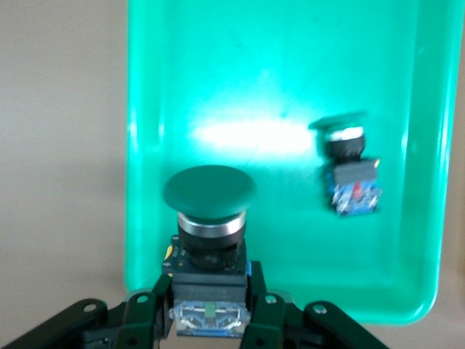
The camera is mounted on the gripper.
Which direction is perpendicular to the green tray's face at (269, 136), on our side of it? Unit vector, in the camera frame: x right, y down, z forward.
[-0.05, 0.07, -1.00]

